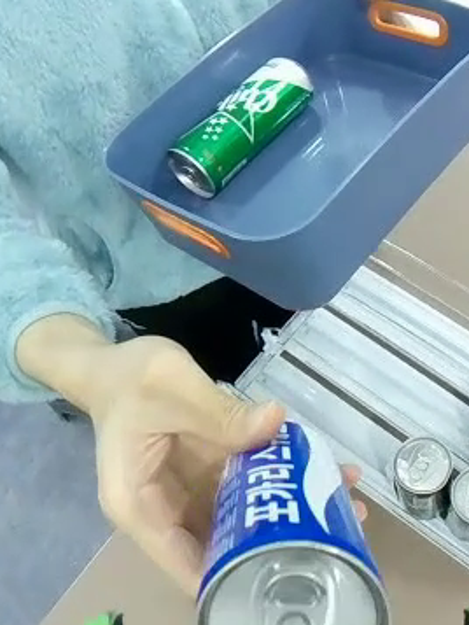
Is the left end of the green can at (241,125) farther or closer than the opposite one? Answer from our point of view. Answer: closer
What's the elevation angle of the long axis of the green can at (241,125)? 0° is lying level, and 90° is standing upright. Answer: 2 degrees
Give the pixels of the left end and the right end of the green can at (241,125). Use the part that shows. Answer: (183,184) and (302,67)
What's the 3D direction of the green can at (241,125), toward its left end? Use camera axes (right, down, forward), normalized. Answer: x=-0.63, y=0.75, z=-0.20
